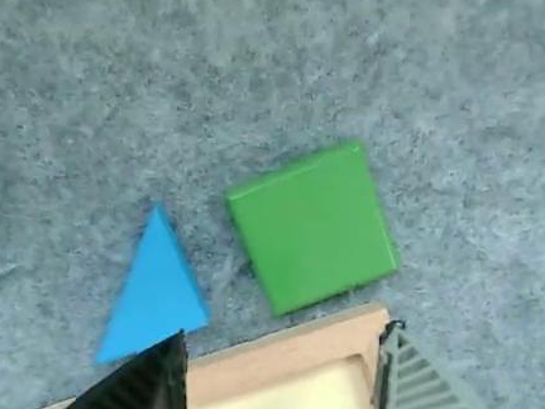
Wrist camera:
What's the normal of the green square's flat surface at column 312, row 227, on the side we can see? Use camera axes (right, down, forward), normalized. x=0.07, y=0.15, z=-0.99
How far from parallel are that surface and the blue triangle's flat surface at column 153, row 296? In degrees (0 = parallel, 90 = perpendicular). 2 degrees
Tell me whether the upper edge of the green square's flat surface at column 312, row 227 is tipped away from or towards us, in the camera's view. Towards
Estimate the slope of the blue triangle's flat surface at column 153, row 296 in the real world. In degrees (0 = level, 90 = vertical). 1 degree
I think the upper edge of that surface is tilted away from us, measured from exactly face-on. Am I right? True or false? False
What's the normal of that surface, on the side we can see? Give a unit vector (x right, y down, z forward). x=0.05, y=0.11, z=-0.99
